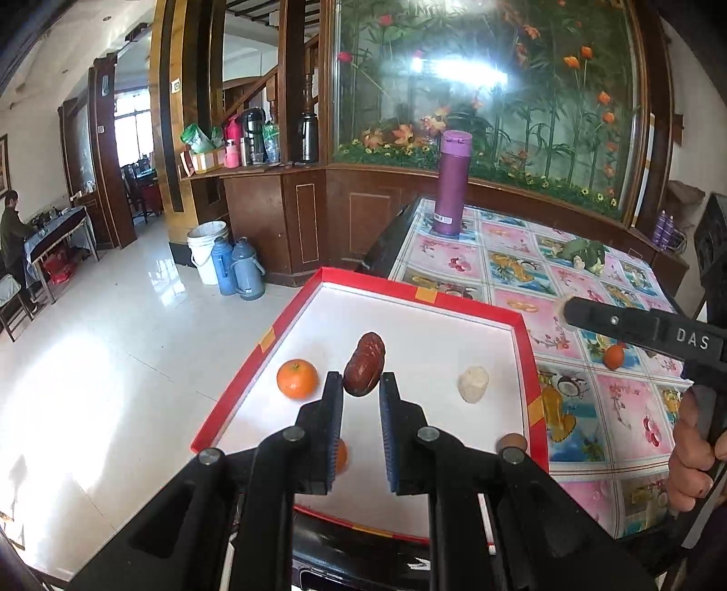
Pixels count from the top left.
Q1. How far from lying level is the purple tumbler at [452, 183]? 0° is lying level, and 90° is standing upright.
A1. 85°

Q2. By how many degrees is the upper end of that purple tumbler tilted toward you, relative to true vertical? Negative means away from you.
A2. -1

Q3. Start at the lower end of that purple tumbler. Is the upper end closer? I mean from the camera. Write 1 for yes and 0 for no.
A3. 1

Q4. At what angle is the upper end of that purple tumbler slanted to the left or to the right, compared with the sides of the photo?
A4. 6° to the right

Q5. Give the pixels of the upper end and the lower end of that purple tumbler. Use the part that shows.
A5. [457, 130] and [445, 235]

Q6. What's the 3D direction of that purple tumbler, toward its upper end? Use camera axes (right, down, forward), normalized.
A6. [0.01, -0.82, -0.57]

